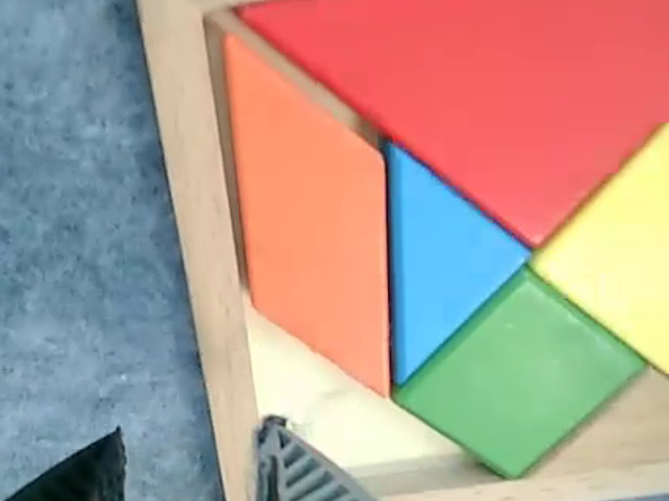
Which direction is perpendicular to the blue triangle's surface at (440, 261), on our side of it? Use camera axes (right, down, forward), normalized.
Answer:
(0.19, 0.31, -0.93)
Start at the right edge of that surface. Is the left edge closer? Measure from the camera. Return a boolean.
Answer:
True
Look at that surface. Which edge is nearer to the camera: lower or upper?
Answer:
Upper.
